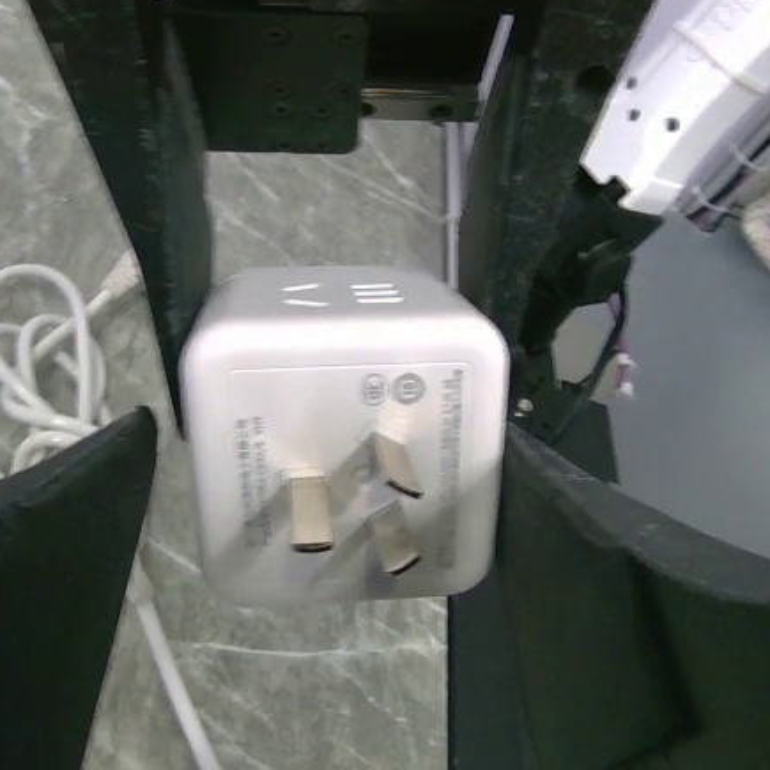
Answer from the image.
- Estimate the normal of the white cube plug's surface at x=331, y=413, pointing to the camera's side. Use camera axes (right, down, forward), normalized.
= (0.13, 0.31, -0.94)
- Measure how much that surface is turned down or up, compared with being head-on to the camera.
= 21° down.
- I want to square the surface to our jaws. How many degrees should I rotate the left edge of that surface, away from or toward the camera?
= Turn it 5° away from the camera.
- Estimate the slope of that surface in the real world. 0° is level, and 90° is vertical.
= 55°.
